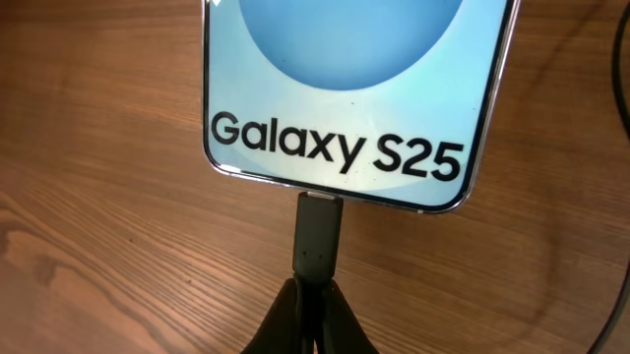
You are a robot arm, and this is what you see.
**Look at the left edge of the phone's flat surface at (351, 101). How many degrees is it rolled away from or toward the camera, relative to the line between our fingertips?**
away by 14°

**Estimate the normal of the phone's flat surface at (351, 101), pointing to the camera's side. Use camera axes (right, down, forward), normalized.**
(-0.24, 0.19, -0.95)

